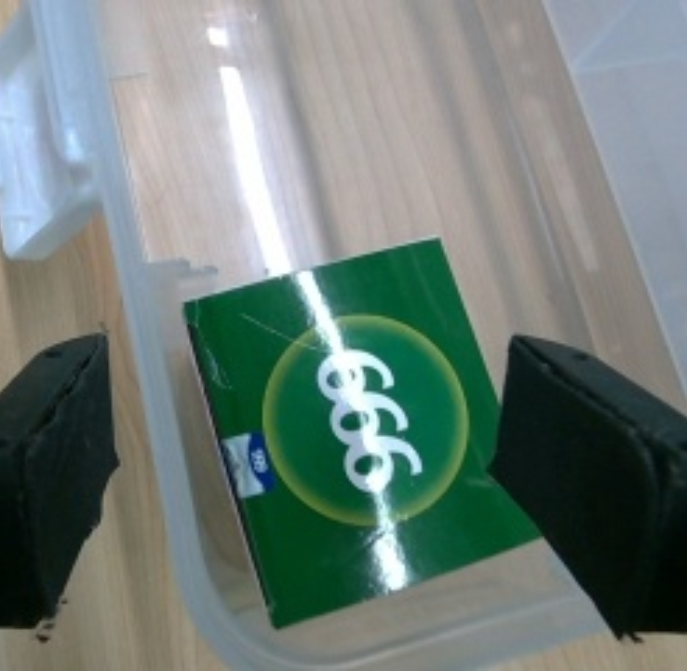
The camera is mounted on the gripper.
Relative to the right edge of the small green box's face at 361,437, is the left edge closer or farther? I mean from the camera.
Closer.
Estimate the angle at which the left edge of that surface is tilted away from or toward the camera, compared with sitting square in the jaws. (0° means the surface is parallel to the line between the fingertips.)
7 degrees toward.
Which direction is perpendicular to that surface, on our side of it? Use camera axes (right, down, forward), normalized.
x=0.27, y=-0.19, z=-0.94
